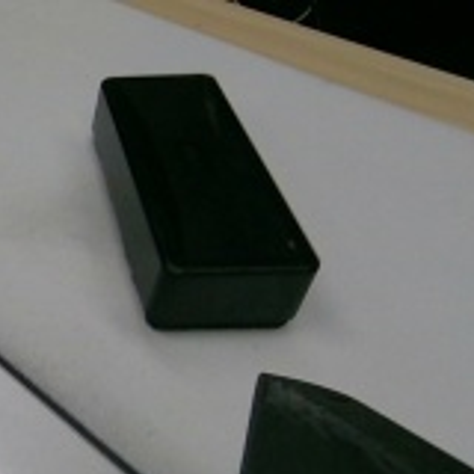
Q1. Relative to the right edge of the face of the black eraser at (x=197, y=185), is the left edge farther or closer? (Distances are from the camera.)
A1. closer

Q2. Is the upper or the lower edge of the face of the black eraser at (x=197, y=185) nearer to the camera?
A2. lower

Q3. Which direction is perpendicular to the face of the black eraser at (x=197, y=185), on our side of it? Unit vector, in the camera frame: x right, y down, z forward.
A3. [0.24, -0.75, -0.61]

